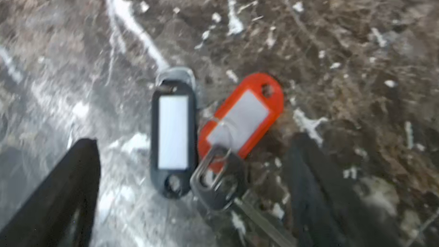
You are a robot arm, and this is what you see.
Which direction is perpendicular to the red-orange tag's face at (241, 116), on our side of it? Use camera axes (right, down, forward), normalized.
(-0.06, 0.11, -0.99)
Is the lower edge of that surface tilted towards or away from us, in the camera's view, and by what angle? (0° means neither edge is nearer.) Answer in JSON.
{"direction": "away", "degrees": 5}
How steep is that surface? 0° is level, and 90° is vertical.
5 degrees
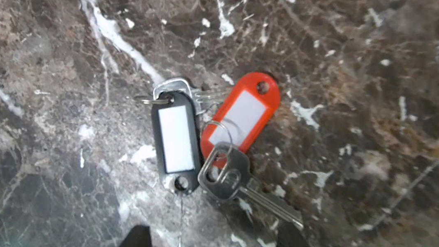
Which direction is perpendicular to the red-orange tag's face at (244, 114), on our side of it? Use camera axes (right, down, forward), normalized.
(-0.12, 0.14, -0.98)
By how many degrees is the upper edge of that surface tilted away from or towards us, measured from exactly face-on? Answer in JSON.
{"direction": "towards", "degrees": 6}
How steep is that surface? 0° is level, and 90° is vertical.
4 degrees
